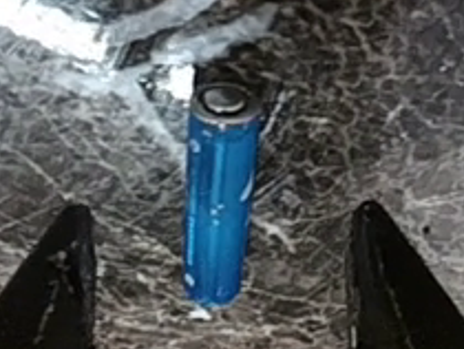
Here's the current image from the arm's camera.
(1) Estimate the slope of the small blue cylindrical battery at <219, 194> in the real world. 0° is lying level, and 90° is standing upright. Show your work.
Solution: Ends: lower <206, 306>; upper <230, 82>
Axis, upper to lower (right, down, forward): (-0.08, 0.75, 0.65)
Up: (-0.02, 0.68, -0.73)
Result: 2°
